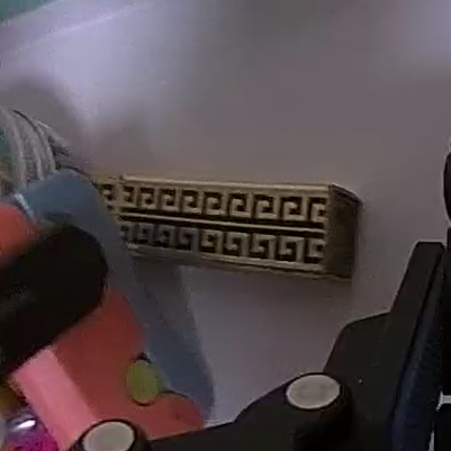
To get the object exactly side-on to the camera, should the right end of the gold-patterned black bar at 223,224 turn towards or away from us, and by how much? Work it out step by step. Ends: right 357,239; left 91,205
Axis, left to right (right, down, forward): x=0.80, y=0.09, z=-0.59
Result: Turn it away from us by 38 degrees.
